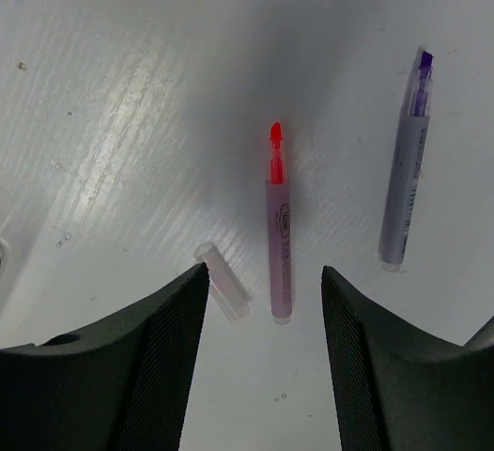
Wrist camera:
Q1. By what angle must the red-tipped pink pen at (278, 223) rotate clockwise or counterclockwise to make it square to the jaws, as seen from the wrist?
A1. Turn it clockwise by 2 degrees.

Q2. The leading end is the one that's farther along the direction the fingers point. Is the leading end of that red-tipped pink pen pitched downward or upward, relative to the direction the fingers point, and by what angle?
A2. Upward by 66 degrees.

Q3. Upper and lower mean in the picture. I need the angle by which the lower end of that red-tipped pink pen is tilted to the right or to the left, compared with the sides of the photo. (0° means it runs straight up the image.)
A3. To the right by 1 degree.

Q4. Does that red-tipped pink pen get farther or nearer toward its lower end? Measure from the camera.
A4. Farther.

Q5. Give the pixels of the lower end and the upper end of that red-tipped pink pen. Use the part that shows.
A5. (281, 323) and (276, 122)

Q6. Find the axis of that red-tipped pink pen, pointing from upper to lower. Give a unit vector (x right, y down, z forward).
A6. (0.06, 0.89, 0.44)

